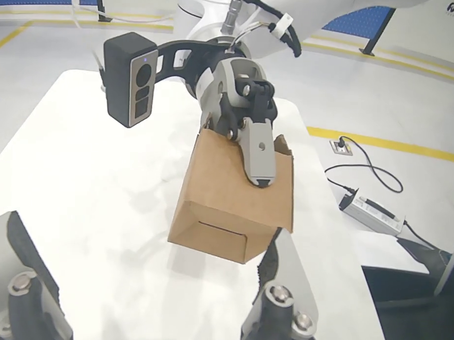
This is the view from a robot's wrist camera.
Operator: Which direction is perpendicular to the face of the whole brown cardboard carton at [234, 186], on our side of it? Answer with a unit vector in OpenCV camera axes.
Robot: x=0.33, y=-0.62, z=-0.71
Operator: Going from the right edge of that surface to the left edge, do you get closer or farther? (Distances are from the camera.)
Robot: Closer.
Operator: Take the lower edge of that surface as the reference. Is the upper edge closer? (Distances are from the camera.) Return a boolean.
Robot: False
